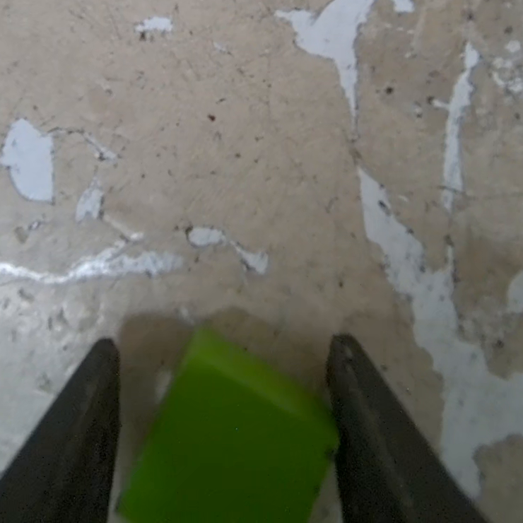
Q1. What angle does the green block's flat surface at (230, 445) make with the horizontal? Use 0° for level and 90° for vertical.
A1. 4°.

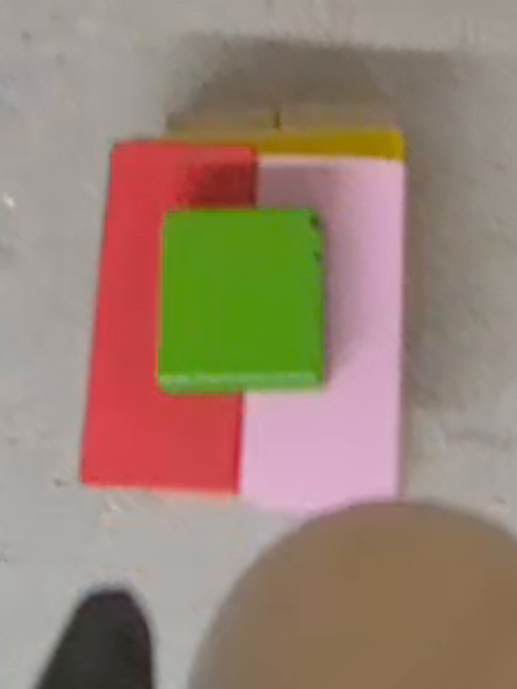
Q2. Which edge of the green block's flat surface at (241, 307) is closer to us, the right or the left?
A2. Right.

